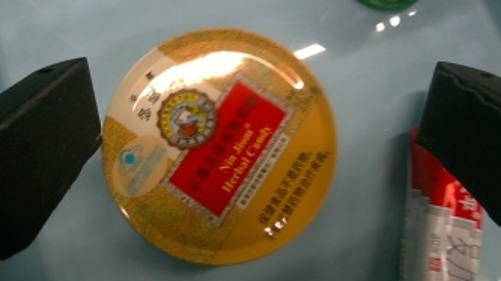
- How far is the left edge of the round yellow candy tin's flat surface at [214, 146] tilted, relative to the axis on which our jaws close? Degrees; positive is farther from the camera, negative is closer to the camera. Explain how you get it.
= Normal (right, down, forward): (0.05, -0.02, -1.00)
Line between the fingertips: (1.00, 0.00, 0.04)
Result: -1
